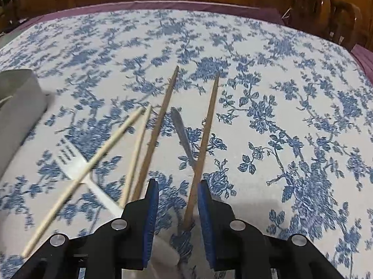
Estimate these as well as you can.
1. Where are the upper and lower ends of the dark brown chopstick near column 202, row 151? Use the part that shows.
column 217, row 72 and column 184, row 229
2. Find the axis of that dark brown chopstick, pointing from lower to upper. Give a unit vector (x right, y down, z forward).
x=0.21, y=-0.77, z=0.60
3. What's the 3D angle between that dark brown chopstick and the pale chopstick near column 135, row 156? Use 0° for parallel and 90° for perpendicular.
8 deg
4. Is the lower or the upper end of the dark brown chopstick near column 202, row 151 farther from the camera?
upper
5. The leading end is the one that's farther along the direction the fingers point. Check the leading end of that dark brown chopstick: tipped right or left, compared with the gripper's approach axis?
right
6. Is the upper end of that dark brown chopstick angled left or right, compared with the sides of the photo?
right
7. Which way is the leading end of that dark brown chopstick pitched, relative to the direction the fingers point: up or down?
up
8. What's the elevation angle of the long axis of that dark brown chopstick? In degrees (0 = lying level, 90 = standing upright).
0 deg
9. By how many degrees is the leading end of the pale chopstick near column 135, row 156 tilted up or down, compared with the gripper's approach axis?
up by 37 deg
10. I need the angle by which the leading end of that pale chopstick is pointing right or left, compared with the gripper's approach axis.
right by 8 deg
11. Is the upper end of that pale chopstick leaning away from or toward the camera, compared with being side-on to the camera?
away
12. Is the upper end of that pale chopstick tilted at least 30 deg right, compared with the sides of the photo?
nope
